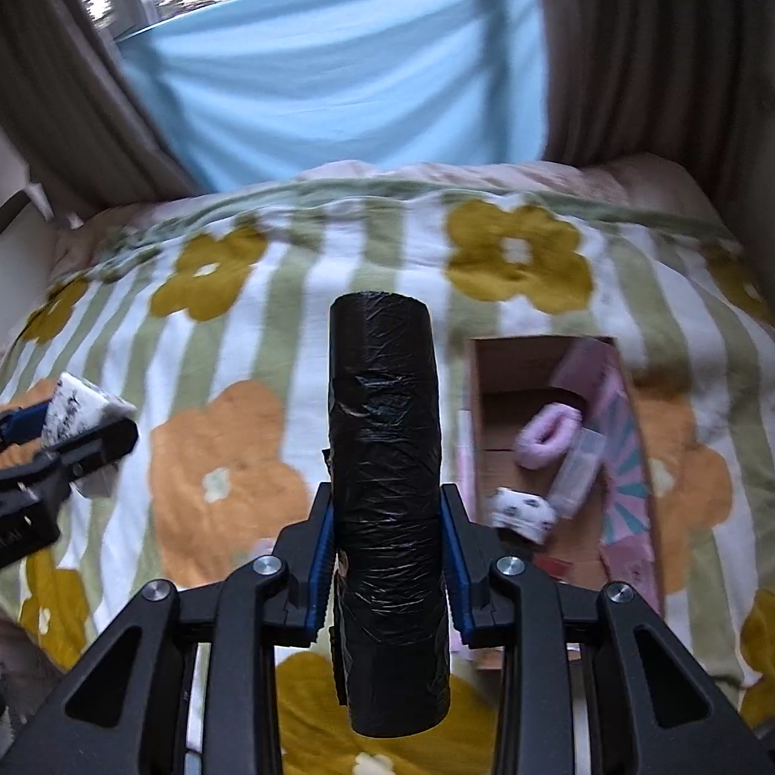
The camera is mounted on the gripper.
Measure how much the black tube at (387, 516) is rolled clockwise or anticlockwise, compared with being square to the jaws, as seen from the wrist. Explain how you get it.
Ends: upper (379, 291); lower (395, 736)
Axis, lower to upper (right, down, forward): (-0.04, -0.96, 0.26)
Fingers: (-0.01, -0.23, 0.97)
Result: anticlockwise by 3°
